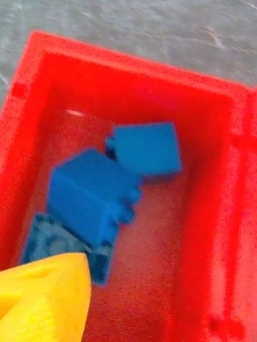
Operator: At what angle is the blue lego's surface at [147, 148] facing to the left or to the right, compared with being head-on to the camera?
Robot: 6 deg to the right
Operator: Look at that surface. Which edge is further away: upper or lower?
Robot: The upper edge
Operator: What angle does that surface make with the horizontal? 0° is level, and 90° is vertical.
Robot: 3 deg
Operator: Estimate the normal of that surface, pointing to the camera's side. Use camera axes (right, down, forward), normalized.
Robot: (0.05, -0.22, -0.97)
